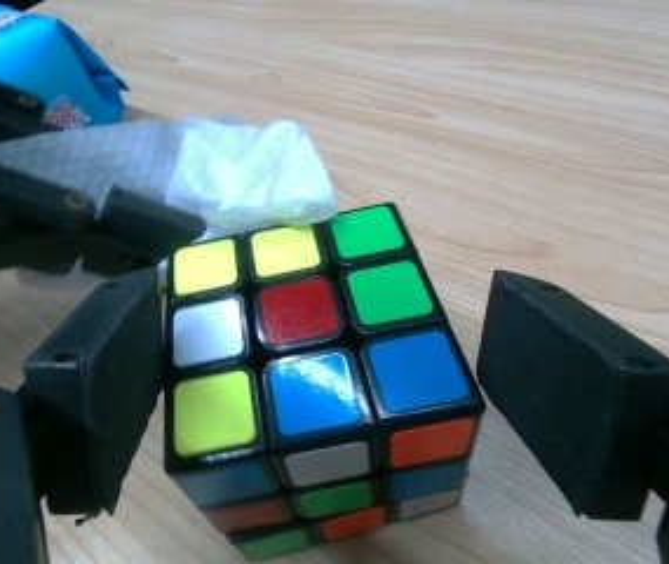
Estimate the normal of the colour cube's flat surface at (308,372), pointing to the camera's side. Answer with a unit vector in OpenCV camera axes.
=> [-0.06, -0.60, -0.80]
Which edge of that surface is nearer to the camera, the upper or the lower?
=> The lower edge.
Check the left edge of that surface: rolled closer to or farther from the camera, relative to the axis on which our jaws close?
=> Farther from the camera.
